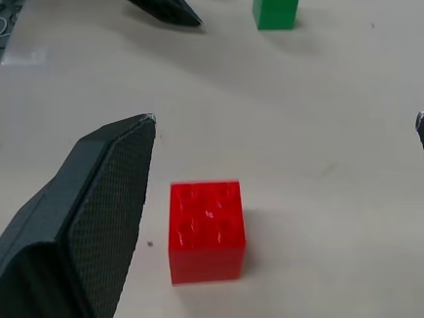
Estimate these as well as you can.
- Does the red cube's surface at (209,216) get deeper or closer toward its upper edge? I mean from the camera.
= Deeper
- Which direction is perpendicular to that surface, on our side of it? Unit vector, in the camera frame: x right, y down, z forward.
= [0.00, -0.52, -0.86]
